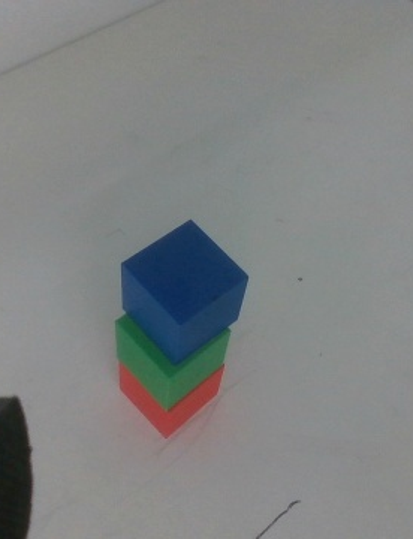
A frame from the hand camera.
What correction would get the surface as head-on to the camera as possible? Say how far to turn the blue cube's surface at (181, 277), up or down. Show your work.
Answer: Normal (right, down, forward): (0.06, -0.52, -0.85)
Result: turn it down by 31 degrees
